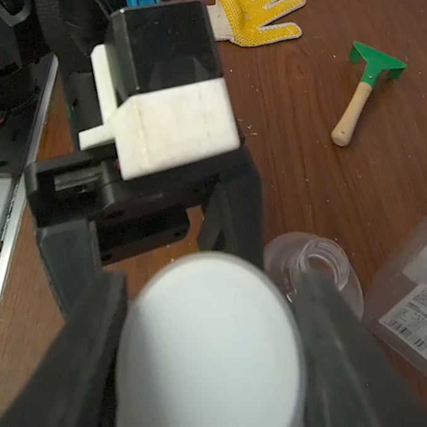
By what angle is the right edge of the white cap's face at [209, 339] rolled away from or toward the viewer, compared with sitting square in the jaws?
1° toward the viewer.

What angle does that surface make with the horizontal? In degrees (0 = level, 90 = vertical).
12°.

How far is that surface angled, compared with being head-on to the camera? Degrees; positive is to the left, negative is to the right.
0

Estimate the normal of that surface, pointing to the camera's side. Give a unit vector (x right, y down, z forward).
x=0.02, y=-0.29, z=-0.96

